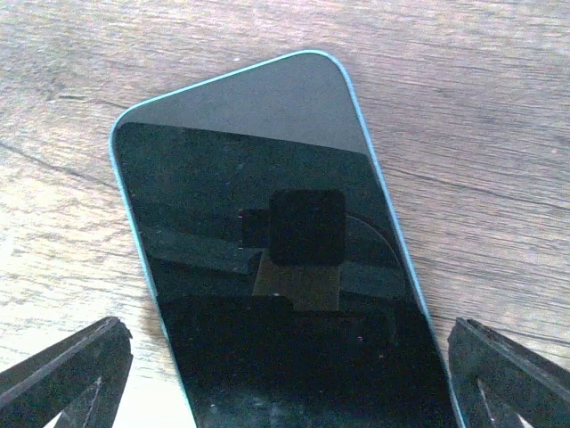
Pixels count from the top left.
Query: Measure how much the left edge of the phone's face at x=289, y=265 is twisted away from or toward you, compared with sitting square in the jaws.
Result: 1 degree away.
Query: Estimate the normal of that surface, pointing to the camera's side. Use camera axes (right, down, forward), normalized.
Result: x=-0.02, y=-0.02, z=-1.00
